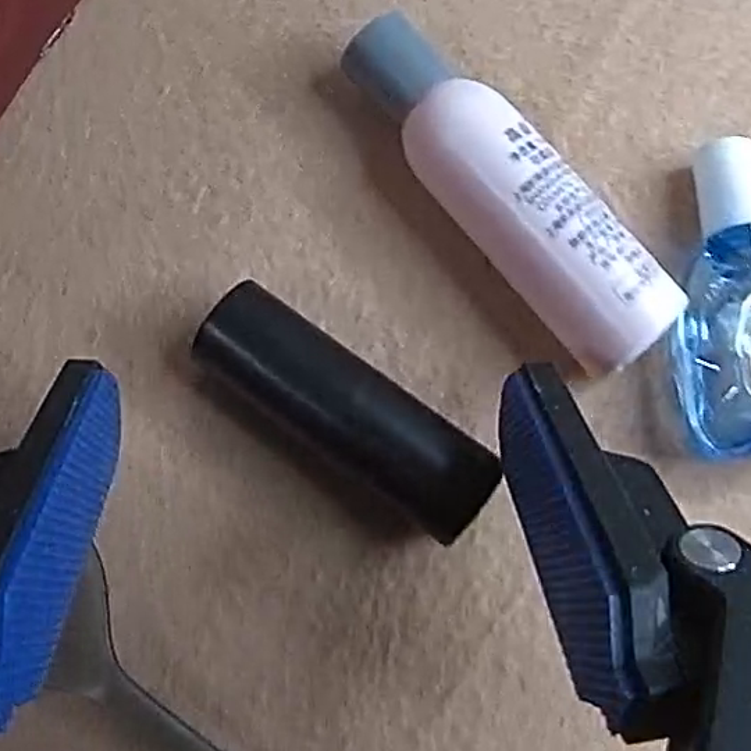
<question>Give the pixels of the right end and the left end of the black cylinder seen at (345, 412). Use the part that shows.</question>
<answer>(480, 512) and (212, 308)</answer>
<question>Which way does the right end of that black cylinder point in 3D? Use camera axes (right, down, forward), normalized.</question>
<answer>(0.79, 0.60, -0.05)</answer>
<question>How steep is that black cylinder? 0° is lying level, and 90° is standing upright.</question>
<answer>1°</answer>
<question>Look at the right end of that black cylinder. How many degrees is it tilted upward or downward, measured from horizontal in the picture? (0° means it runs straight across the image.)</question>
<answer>37° down</answer>
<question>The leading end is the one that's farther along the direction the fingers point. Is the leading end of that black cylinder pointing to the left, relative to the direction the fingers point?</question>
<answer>yep</answer>
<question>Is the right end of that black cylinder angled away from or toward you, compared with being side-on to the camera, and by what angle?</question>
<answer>3° toward</answer>
